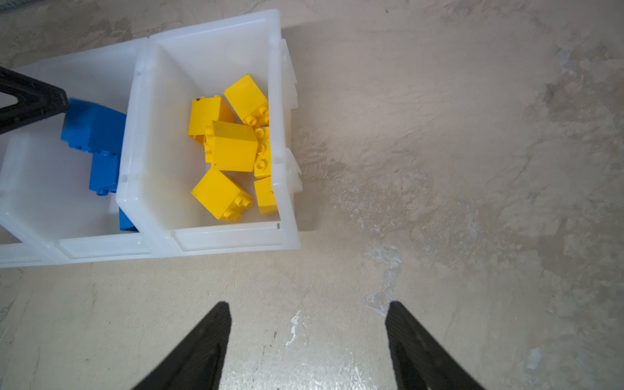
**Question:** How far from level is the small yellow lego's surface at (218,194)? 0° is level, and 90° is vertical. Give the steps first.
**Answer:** Normal (right, down, forward): (-0.10, -0.21, -0.97)
Up: (-0.14, -0.22, -0.97)
Result: 3 degrees

